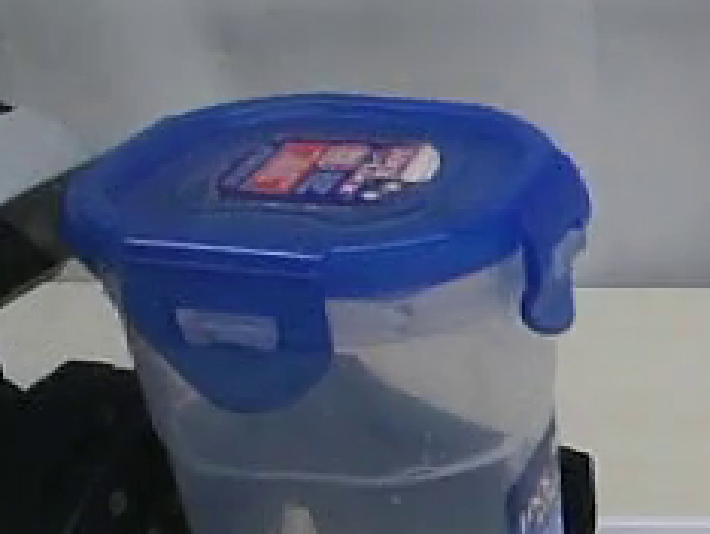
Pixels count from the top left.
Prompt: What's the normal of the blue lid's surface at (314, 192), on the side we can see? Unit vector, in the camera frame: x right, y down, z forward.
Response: (-0.17, -0.91, -0.39)

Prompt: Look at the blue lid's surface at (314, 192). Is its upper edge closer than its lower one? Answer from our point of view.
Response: No

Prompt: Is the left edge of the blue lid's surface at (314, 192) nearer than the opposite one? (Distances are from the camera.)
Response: No

